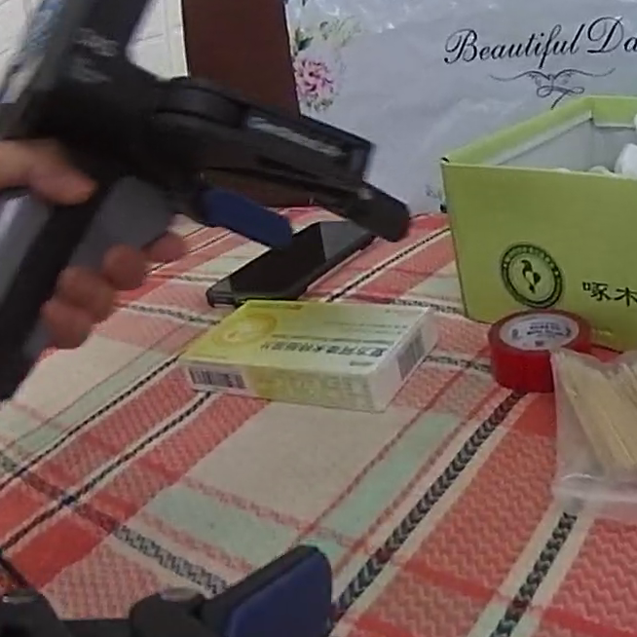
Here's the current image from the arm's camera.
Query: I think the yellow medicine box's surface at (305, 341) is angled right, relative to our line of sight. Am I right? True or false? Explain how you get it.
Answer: Normal (right, down, forward): [-0.24, -0.88, -0.42]
Result: false
